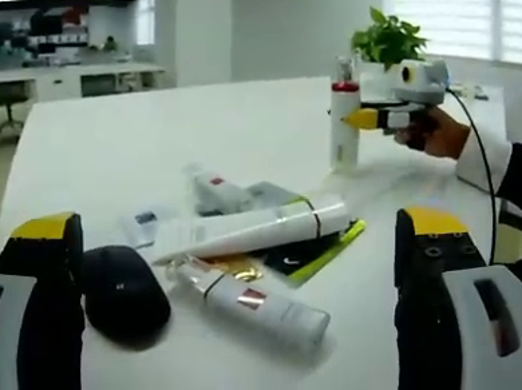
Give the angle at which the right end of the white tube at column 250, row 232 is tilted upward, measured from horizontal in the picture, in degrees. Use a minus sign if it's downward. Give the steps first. Ends: right column 348, row 210; left column 150, row 241
Result: 9
